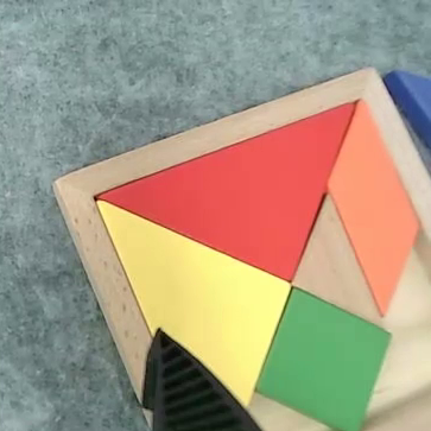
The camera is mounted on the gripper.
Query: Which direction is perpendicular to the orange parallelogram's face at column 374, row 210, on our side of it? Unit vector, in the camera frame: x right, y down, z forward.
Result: x=0.36, y=-0.21, z=-0.91
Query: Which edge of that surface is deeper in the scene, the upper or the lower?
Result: upper
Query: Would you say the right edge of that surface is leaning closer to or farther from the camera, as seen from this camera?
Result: farther
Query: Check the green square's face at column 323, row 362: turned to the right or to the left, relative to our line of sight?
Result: right
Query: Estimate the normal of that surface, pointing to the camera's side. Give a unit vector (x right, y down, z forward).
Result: x=0.35, y=-0.22, z=-0.91
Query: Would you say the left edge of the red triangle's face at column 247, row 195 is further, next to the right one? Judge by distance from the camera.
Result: no
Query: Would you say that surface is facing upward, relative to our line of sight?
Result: yes
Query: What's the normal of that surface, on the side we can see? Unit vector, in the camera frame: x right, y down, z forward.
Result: x=0.35, y=-0.23, z=-0.91
